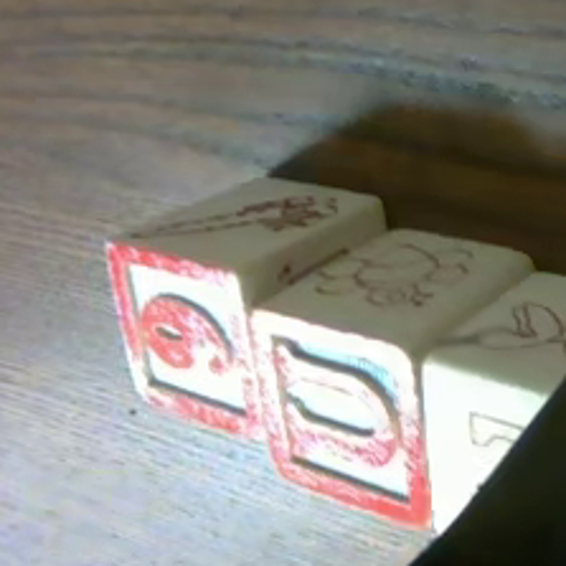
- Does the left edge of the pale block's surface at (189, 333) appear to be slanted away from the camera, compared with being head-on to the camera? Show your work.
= Normal (right, down, forward): (-0.70, 0.40, -0.59)
Result: yes
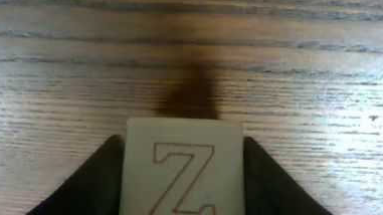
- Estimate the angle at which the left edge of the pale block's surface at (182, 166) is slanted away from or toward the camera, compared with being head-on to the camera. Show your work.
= Normal (right, down, forward): (0.03, -0.27, -0.96)
Result: 0 deg
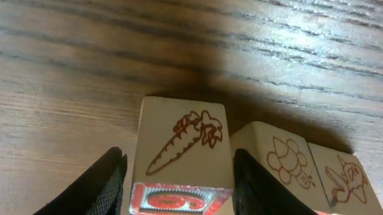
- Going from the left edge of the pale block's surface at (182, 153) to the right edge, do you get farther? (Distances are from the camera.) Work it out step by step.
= Normal (right, down, forward): (0.21, -0.52, -0.83)
Result: yes
